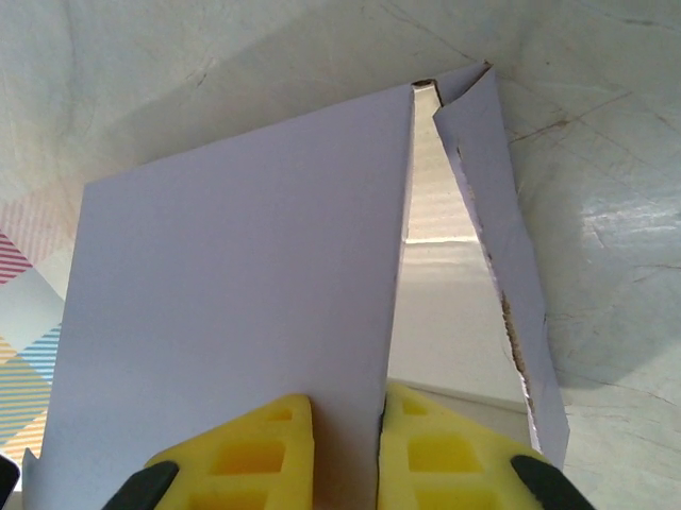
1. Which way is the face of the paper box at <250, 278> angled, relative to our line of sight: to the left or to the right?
To the left
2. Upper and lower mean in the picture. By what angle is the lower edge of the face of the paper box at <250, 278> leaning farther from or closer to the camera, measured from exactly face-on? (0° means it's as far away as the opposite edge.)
Closer to the camera by 10 degrees
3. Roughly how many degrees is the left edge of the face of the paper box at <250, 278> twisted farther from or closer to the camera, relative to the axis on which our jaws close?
Farther from the camera by 39 degrees
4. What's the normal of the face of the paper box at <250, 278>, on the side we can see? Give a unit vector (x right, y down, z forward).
(-0.64, -0.15, -0.76)
